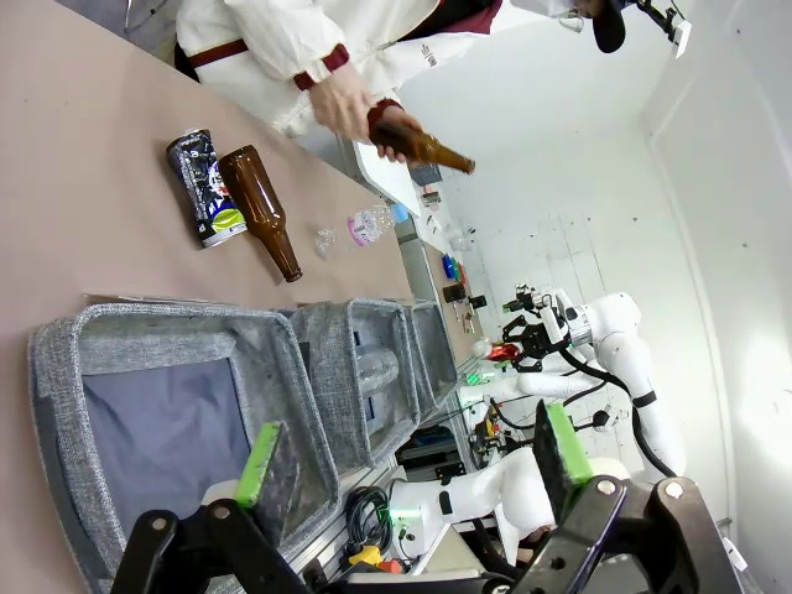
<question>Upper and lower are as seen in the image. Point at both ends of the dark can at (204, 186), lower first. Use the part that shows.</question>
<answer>(227, 238) and (183, 132)</answer>
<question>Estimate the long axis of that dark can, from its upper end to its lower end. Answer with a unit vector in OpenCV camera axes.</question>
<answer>[0.35, 0.89, 0.30]</answer>
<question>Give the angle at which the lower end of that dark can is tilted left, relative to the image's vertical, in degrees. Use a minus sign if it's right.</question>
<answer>-22</answer>
